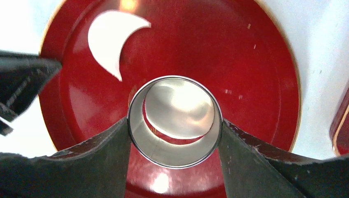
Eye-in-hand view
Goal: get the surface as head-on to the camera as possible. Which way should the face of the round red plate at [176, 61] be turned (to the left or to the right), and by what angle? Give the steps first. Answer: Normal (right, down, forward): x=-0.23, y=0.23, z=-0.95
Result: turn it right by 13 degrees
